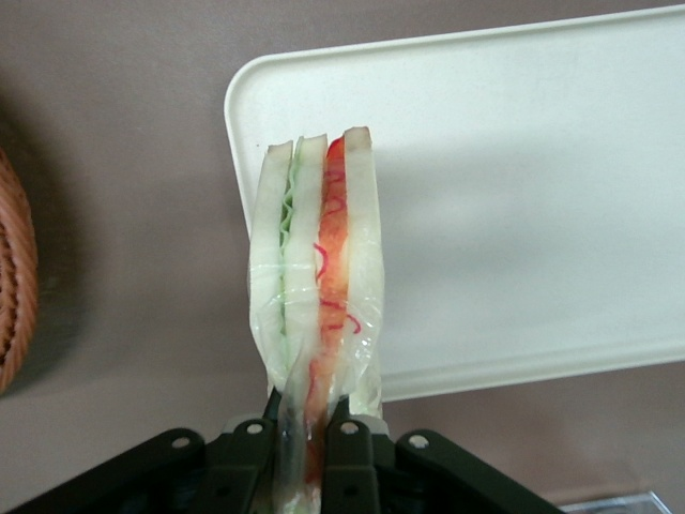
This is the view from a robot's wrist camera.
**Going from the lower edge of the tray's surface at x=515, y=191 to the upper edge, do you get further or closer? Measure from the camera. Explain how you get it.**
Normal (right, down, forward): (0.06, 0.34, -0.94)
Result: closer

